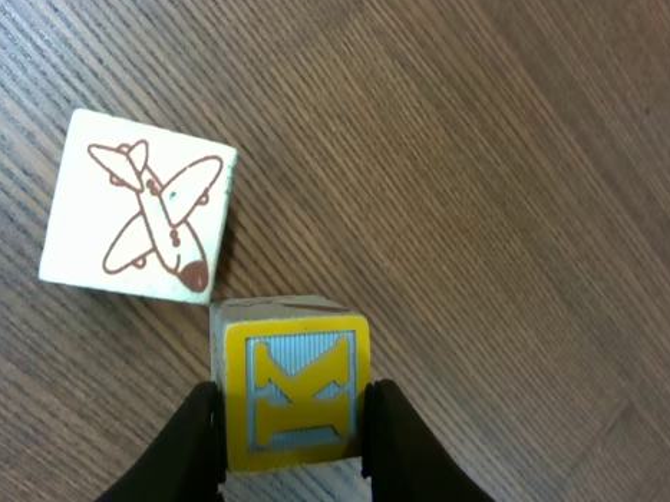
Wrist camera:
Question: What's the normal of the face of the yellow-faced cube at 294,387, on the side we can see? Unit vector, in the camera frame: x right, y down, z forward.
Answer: [0.27, -0.04, -0.96]

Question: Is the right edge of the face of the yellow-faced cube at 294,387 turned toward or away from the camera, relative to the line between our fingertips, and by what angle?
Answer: 11° away from the camera

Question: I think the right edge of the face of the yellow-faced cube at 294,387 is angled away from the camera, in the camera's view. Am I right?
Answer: yep

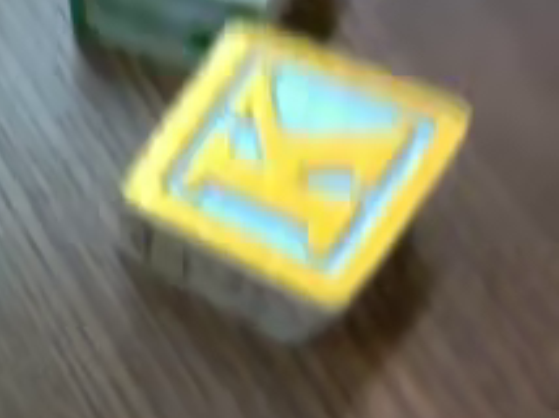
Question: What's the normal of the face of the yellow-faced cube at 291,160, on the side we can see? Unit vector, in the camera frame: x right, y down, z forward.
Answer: [0.12, -0.28, -0.95]

